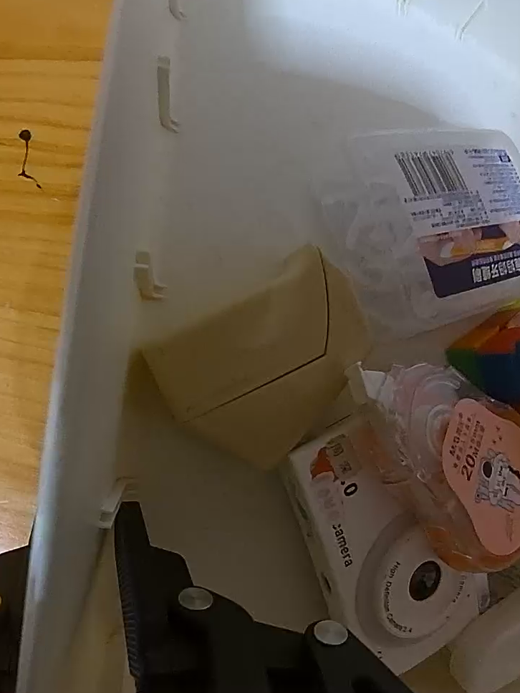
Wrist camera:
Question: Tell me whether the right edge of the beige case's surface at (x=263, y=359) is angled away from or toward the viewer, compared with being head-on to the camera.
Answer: away from the viewer

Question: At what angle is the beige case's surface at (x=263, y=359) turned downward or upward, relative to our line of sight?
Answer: 1° downward

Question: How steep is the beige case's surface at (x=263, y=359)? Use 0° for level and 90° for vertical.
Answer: 3°

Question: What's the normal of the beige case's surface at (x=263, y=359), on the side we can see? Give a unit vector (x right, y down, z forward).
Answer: [0.28, -0.01, -0.96]

